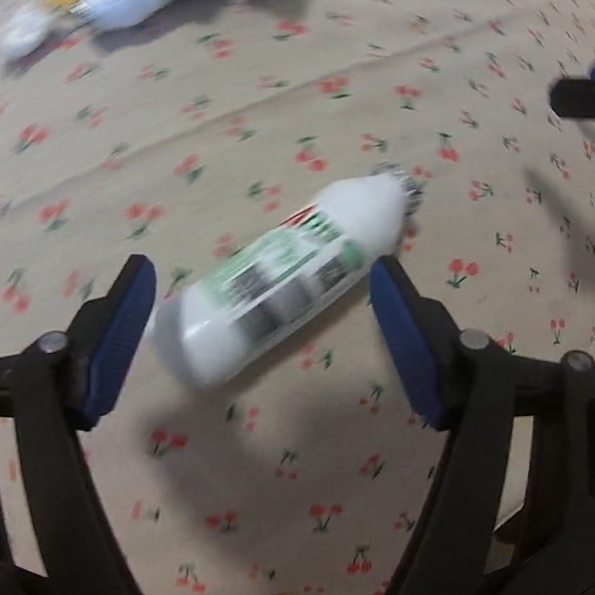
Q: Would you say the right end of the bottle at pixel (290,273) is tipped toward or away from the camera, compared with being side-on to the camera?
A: Away
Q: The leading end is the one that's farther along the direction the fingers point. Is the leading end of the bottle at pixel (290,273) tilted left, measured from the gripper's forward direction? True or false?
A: False
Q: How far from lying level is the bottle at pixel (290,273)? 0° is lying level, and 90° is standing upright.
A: 1 degree
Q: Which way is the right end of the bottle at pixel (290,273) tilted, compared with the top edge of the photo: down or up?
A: Up
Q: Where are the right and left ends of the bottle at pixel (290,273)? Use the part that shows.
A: (407,170) and (167,367)
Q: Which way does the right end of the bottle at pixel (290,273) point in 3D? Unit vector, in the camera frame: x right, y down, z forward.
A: (0.75, -0.63, 0.19)
